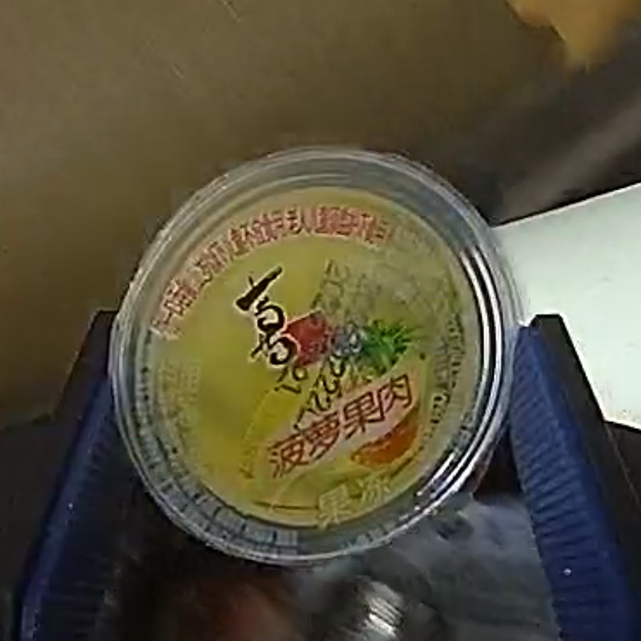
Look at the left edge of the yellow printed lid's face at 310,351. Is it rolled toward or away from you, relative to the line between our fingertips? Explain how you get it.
Normal (right, down, forward): [0.27, 0.09, -0.96]
Line between the fingertips: [1.00, 0.00, 0.01]
Result: toward
